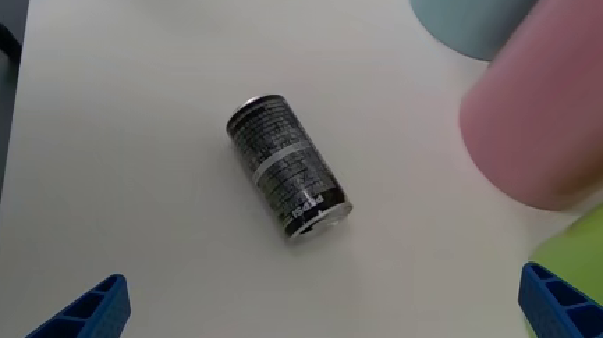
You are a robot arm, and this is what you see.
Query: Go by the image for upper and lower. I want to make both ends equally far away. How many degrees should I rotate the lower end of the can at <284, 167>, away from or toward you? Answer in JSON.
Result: {"turn": "away", "degrees": 21}
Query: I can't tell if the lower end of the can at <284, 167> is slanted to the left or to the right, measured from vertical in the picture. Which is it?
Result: right
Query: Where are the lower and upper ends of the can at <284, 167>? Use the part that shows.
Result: <322, 231> and <246, 103>
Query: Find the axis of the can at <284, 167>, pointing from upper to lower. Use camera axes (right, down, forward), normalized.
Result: x=0.49, y=0.81, z=-0.33
